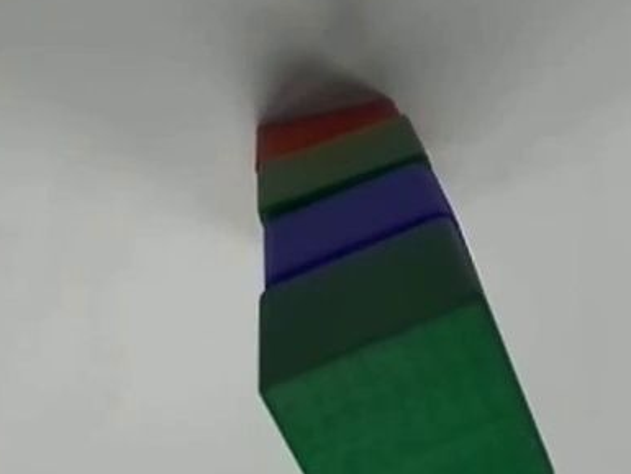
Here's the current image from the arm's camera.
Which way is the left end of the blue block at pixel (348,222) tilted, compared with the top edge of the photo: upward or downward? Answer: Down
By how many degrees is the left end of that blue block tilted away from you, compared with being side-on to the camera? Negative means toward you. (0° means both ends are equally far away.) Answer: -1
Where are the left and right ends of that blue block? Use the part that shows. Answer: (254,261) and (440,183)
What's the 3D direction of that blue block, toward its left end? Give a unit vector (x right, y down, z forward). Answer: (-0.92, 0.39, 0.01)
